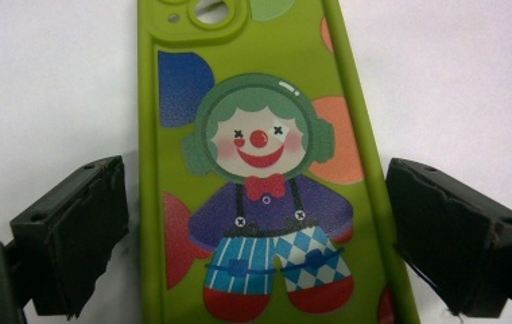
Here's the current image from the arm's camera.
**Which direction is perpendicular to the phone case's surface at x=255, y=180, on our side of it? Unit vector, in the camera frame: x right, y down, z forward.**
[0.09, -0.27, -0.96]

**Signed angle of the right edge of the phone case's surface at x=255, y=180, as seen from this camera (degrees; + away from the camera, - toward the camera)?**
5

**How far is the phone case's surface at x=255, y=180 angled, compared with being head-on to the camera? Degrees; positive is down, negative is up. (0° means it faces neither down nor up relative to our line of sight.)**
-12

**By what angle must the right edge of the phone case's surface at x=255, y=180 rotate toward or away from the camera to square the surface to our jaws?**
turn it 1° away from the camera

